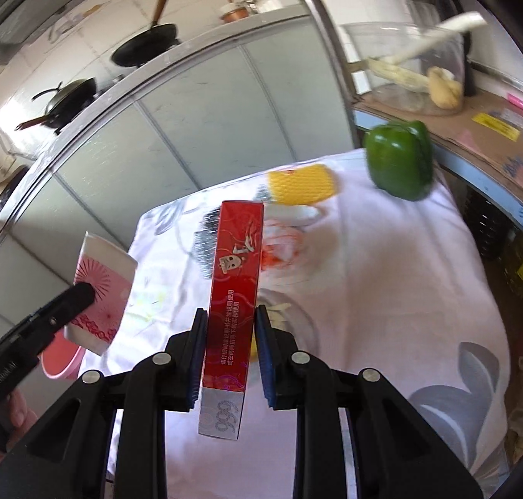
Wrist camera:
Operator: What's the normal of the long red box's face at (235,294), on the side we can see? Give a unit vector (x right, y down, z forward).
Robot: [0.11, -0.22, -0.97]
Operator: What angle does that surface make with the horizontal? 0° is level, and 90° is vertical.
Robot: 38°
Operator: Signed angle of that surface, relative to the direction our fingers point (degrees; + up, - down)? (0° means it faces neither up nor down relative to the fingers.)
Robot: 26
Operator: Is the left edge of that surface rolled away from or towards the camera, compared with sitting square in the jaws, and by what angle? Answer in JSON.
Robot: {"direction": "away", "degrees": 1}
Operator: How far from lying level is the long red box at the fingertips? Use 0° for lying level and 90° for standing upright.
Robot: 22°
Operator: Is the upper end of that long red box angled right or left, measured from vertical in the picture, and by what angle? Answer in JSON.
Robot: {"direction": "right", "degrees": 6}
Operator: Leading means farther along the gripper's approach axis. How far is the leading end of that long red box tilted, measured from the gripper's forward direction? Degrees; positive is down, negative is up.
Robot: -63
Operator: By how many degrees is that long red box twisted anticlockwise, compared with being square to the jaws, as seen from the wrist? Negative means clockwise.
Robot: -6
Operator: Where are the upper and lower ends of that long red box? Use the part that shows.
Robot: (241,200) and (218,439)
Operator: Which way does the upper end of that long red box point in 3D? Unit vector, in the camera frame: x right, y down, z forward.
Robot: [0.06, -0.97, 0.24]
